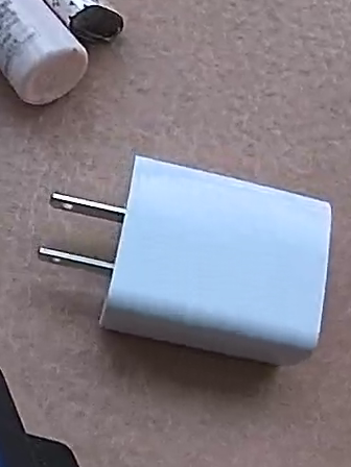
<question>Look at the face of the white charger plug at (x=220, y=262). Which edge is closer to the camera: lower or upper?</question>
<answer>the lower edge</answer>
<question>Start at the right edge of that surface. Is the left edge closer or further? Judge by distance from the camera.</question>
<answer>closer</answer>
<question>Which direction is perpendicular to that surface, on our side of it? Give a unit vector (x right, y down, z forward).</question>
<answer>(0.17, -0.30, -0.94)</answer>
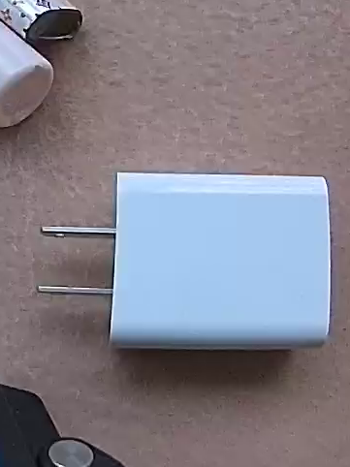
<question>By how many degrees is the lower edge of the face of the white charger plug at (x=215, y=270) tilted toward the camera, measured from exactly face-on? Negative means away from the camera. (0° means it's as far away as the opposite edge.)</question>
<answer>6</answer>
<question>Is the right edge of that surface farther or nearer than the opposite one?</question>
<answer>farther</answer>
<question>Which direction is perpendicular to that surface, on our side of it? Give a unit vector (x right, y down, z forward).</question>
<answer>(0.08, -0.17, -0.98)</answer>
